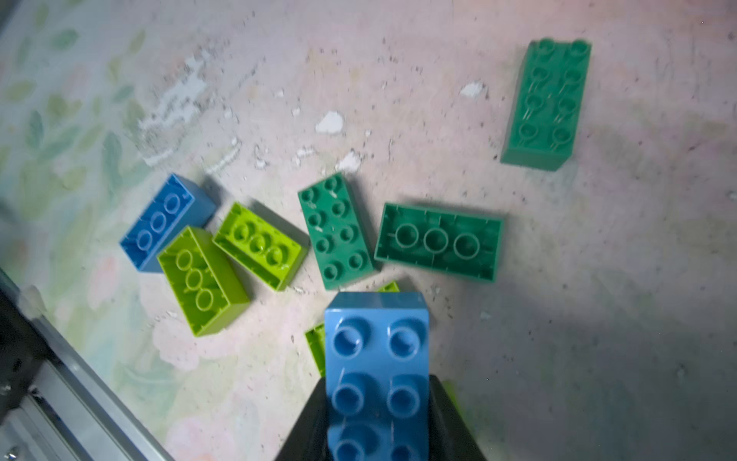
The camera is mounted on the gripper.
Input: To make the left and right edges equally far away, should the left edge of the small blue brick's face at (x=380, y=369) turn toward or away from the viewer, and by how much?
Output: turn it toward the viewer by 2°
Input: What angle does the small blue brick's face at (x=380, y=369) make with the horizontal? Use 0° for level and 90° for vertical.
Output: 13°
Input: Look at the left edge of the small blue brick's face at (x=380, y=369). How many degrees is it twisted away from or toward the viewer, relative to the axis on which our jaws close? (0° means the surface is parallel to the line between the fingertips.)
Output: away from the viewer by 3°
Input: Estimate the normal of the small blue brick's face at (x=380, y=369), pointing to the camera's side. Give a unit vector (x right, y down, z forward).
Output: x=-0.07, y=-0.07, z=-1.00
